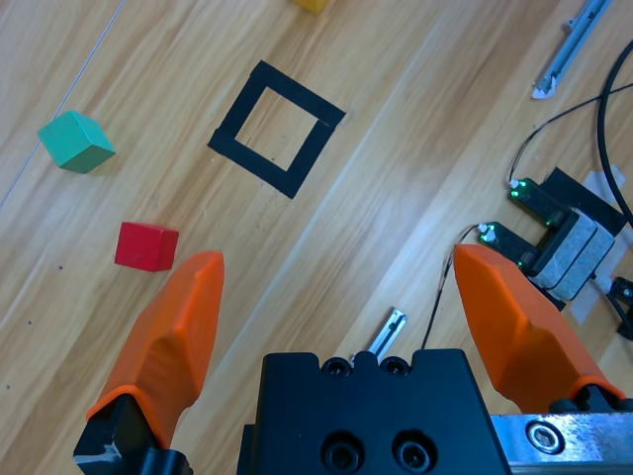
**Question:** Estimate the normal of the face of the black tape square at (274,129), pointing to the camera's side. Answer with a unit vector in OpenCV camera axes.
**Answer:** x=-0.04, y=0.00, z=-1.00

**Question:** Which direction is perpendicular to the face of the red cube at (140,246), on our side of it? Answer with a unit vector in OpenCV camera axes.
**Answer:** x=-0.06, y=0.00, z=-1.00

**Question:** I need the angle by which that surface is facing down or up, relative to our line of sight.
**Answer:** 2 deg down

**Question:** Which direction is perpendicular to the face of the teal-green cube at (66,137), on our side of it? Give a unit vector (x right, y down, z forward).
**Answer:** x=-0.04, y=0.02, z=-1.00

